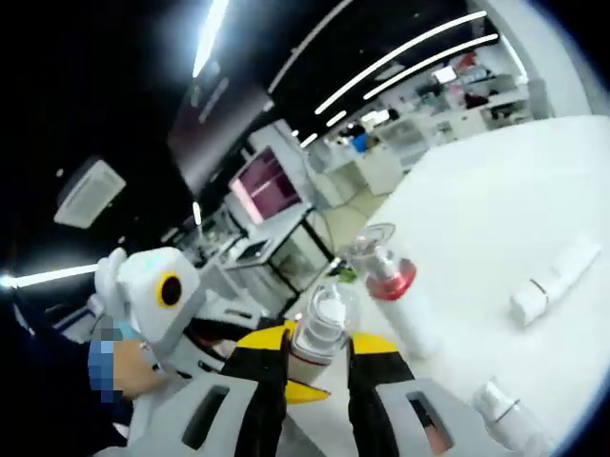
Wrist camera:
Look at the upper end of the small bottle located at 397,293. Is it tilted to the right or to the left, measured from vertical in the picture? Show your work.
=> Ends: upper 359,231; lower 430,355
Result: to the left
